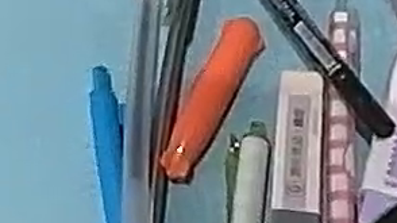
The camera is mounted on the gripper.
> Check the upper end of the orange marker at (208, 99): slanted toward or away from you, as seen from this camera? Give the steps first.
Ends: upper (250, 20); lower (169, 178)
Axis, lower to upper (right, down, forward): [0.46, -0.81, 0.37]
Result: Away.
